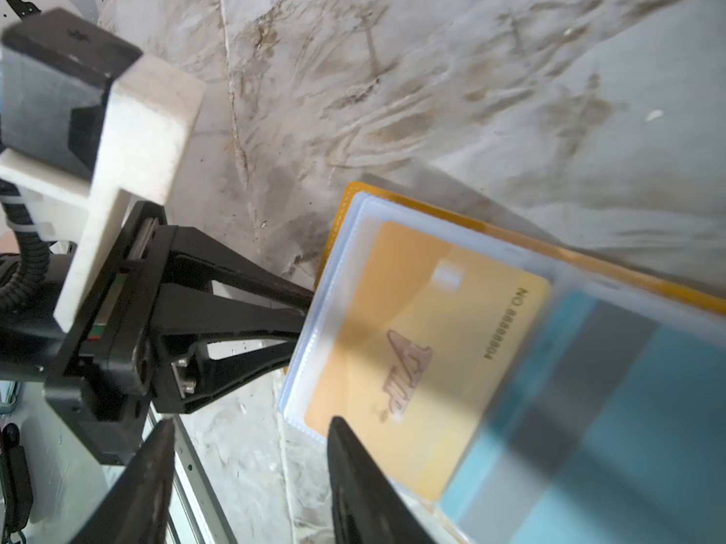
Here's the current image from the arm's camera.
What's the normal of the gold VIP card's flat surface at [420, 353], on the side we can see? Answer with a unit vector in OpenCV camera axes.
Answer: x=-0.09, y=0.14, z=-0.99
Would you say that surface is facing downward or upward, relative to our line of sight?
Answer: downward
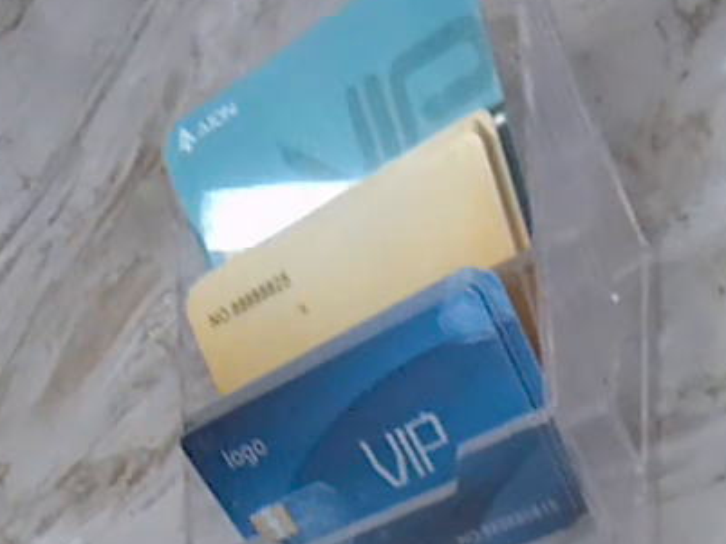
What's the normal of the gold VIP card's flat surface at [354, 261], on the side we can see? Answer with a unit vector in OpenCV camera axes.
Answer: x=-0.55, y=-0.17, z=-0.82
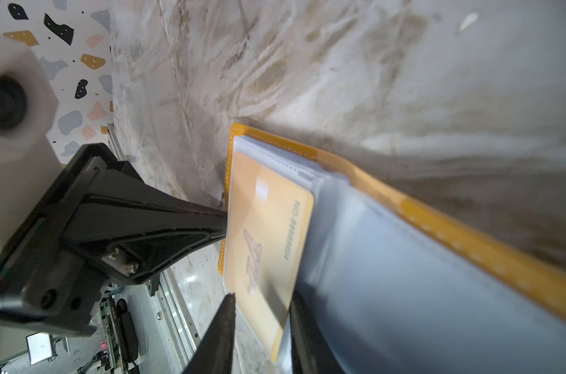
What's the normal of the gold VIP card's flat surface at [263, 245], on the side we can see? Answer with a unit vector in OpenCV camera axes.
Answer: x=-0.73, y=0.10, z=-0.67
